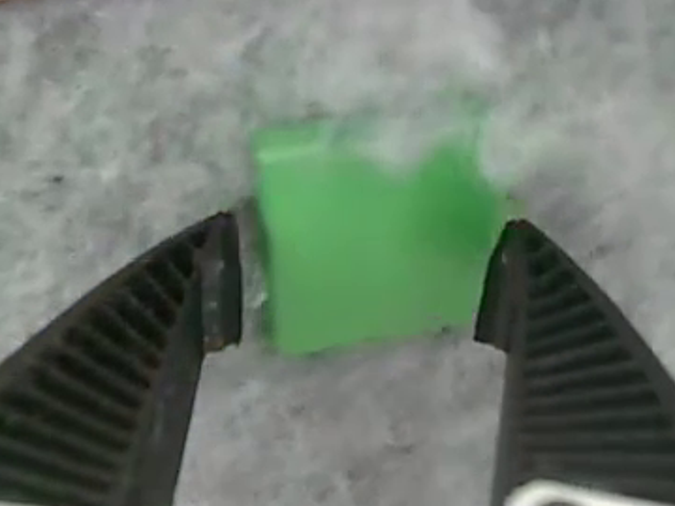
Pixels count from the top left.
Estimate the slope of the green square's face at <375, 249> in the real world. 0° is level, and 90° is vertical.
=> 4°
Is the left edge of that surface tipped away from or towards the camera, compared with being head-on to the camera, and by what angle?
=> 16° towards the camera
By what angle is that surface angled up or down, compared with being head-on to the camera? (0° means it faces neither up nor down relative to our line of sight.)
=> 26° down
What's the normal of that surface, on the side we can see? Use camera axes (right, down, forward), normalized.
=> x=0.21, y=0.43, z=-0.88
